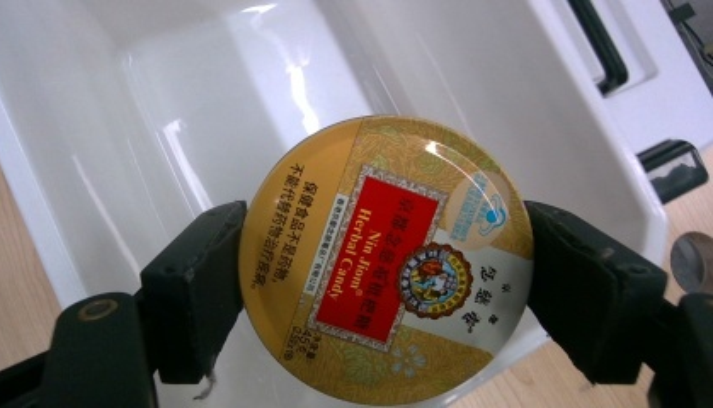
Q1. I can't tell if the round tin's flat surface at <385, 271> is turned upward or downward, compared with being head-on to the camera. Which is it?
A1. down

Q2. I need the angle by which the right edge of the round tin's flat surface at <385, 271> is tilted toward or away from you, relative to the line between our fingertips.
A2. away by 1°

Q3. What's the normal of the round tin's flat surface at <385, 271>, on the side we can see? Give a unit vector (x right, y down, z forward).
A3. [0.03, 0.09, -1.00]

